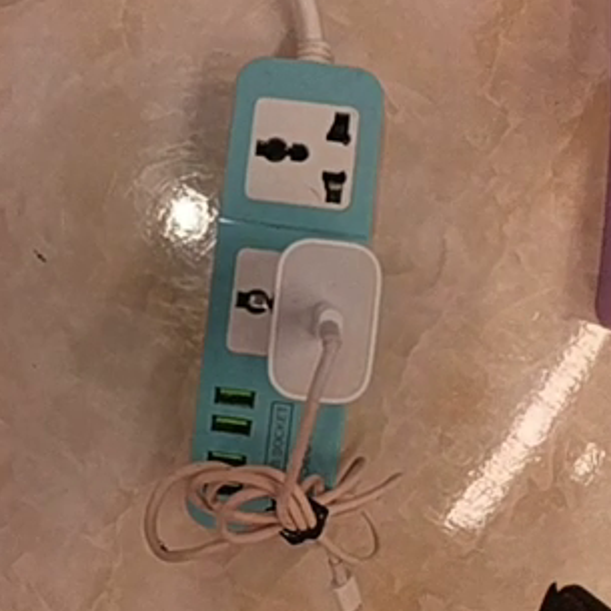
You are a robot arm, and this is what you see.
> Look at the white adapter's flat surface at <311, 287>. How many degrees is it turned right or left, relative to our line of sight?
1 deg left
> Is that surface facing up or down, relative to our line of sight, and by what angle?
2 deg down
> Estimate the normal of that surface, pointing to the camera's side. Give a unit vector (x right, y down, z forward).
(-0.02, 0.05, -1.00)
